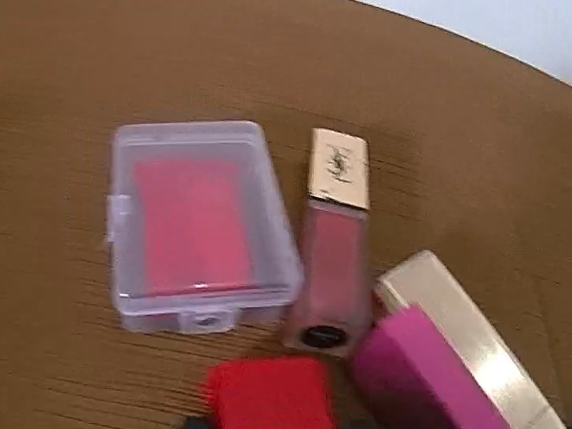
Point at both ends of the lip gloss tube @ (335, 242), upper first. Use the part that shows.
(340, 130) and (329, 355)
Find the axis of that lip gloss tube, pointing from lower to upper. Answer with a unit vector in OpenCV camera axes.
[0.10, -0.79, 0.60]
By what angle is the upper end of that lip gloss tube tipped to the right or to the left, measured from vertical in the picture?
right by 3°
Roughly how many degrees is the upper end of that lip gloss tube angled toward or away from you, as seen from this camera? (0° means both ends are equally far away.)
away by 36°
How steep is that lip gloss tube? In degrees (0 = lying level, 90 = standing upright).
3°
